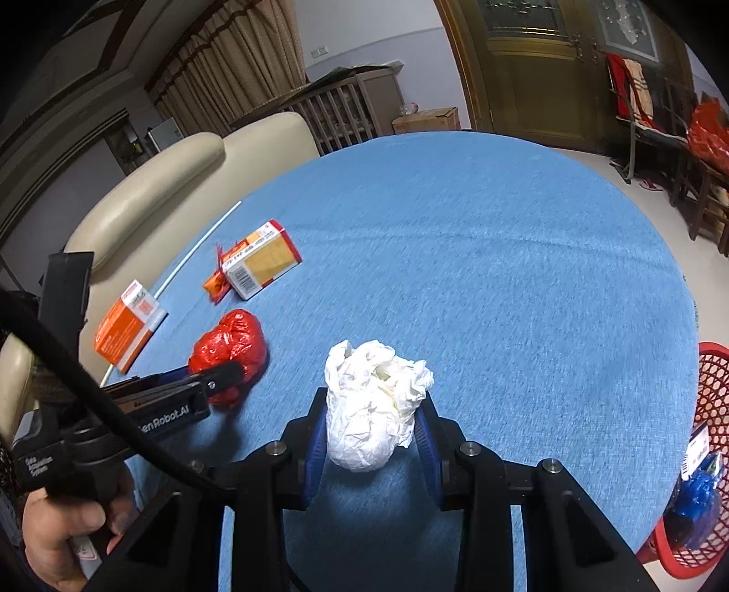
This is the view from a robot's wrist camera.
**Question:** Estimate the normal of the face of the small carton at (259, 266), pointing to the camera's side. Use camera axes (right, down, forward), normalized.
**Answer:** (0.56, 0.32, -0.77)

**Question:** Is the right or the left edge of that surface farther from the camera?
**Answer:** The right edge

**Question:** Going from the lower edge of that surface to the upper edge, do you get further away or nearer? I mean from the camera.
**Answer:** Nearer

